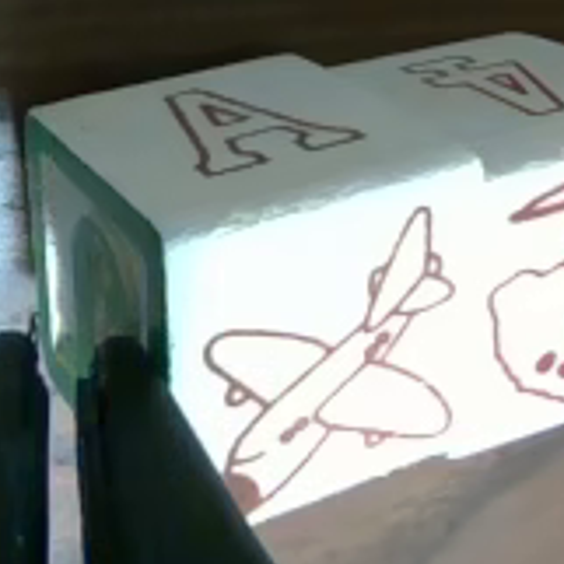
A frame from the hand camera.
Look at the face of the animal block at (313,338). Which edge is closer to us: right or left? The left edge.
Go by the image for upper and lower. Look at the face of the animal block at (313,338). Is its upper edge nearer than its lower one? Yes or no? Yes.
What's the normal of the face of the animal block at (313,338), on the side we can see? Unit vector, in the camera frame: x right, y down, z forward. (0.51, 0.42, -0.75)
